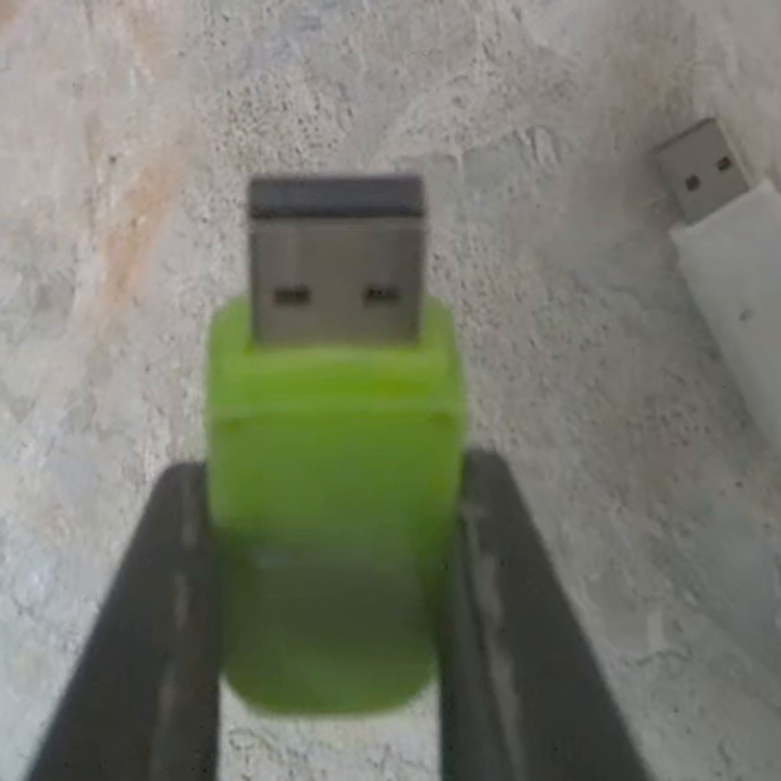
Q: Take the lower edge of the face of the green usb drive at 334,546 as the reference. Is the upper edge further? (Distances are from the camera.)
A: No
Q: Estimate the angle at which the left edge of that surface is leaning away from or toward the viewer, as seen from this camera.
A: Toward by 2 deg
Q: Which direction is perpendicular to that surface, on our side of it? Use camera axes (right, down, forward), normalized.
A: x=0.06, y=0.62, z=-0.78
